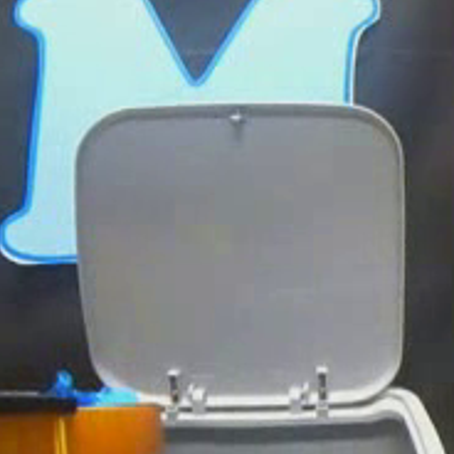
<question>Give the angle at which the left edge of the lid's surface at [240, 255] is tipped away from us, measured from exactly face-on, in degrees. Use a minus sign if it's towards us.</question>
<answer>4</answer>
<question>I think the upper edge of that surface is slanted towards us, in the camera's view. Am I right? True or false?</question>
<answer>True.</answer>
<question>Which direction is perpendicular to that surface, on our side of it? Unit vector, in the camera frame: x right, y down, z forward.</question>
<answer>[-0.09, 0.13, -0.99]</answer>
